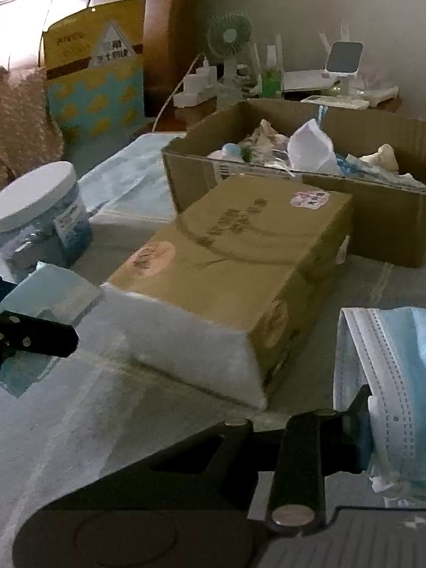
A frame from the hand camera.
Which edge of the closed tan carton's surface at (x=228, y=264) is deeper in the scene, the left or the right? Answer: The left edge
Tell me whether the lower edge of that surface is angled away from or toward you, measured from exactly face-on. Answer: Toward me
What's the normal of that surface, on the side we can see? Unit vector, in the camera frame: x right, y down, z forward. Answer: [-0.18, -0.75, -0.63]
